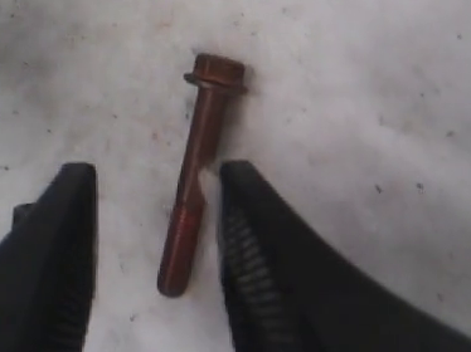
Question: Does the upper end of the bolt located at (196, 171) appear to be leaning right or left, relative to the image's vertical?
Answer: Right.

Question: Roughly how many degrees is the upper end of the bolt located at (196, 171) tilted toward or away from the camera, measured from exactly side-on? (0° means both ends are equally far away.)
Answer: Toward by 15 deg.

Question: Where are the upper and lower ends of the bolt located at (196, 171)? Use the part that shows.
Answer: (223, 57) and (166, 296)

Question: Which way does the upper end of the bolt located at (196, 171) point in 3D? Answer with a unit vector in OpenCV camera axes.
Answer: (0.24, -0.94, -0.24)

